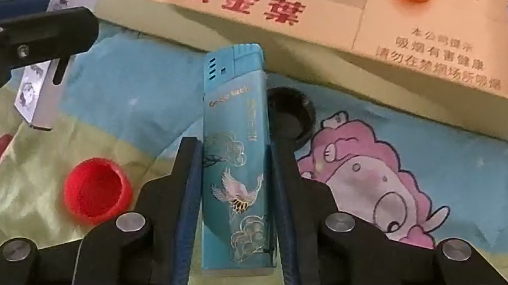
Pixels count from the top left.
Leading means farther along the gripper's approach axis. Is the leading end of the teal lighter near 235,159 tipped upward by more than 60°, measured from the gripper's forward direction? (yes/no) No
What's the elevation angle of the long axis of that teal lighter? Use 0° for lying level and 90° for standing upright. 5°
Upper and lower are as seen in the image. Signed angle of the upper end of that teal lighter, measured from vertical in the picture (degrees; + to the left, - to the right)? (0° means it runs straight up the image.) 0
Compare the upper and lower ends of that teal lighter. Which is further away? The upper end
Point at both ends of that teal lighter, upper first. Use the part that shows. 235,43 and 235,273
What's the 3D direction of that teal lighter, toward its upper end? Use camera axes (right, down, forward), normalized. (-0.02, -0.93, 0.38)
